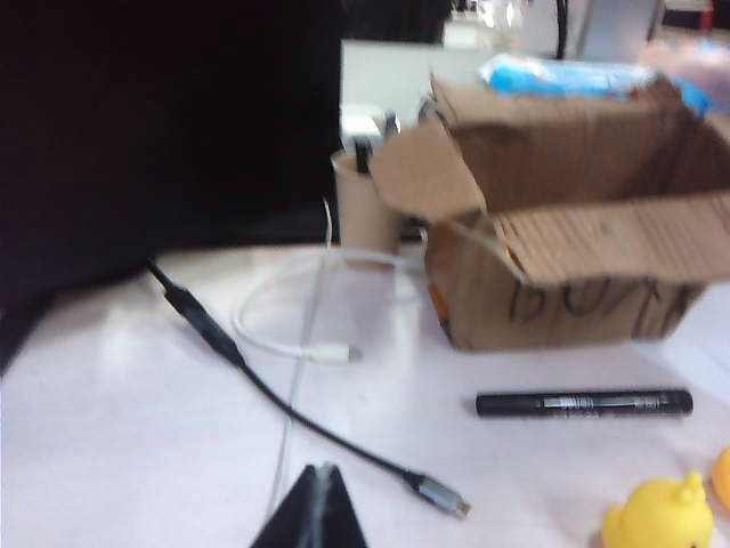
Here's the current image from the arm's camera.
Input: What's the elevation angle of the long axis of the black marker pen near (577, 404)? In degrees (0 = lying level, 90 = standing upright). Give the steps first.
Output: Ends: left (476, 405); right (692, 402)
Axis, right to left (right, down, forward): [-1.00, 0.00, -0.06]
Up: [0.05, -0.86, -0.50]
Result: 1 deg
